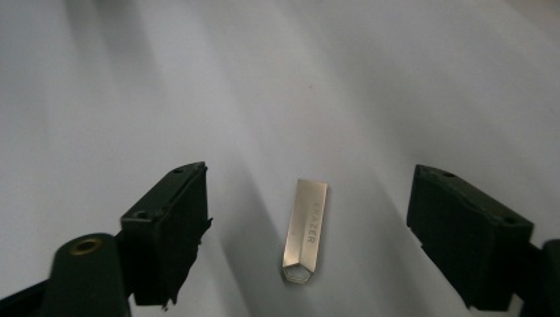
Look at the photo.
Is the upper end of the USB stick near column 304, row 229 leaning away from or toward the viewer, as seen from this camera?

Away from the viewer

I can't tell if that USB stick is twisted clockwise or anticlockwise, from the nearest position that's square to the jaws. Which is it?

Clockwise

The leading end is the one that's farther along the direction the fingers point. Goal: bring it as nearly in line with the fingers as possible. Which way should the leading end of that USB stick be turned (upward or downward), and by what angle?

Turn it downward by 49 degrees

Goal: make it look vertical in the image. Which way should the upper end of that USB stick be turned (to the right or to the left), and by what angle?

Turn it to the left by 9 degrees

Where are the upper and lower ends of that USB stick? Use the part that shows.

column 312, row 180 and column 296, row 283

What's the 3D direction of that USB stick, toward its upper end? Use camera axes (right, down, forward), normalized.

(0.19, -0.90, 0.39)

